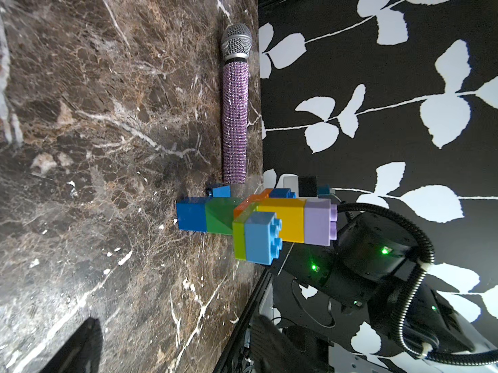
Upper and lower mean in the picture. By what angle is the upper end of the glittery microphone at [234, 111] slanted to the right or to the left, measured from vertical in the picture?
to the right by 1°

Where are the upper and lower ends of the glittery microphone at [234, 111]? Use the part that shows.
[235, 23] and [233, 183]

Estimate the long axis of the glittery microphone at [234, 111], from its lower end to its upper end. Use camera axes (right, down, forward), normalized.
x=0.02, y=-1.00, z=-0.08

